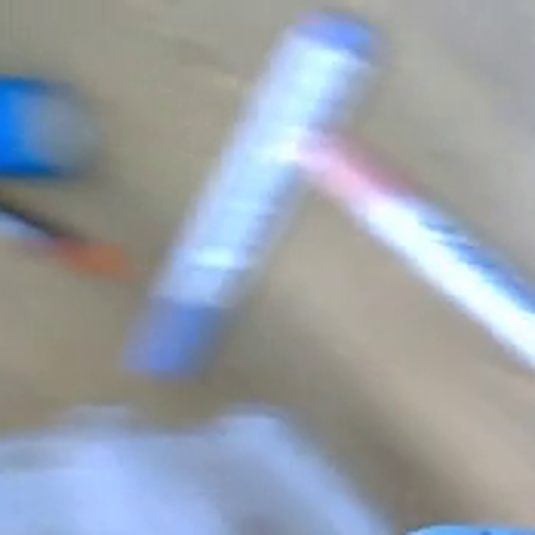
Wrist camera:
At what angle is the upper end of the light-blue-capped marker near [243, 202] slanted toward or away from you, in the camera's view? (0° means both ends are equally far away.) 24° toward me
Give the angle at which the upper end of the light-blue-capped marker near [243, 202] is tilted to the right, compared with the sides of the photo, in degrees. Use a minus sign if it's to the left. 29
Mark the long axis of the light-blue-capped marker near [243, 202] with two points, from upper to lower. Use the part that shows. [348, 11] and [145, 379]
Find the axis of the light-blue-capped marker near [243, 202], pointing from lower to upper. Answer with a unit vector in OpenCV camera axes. (0.48, -0.76, -0.43)
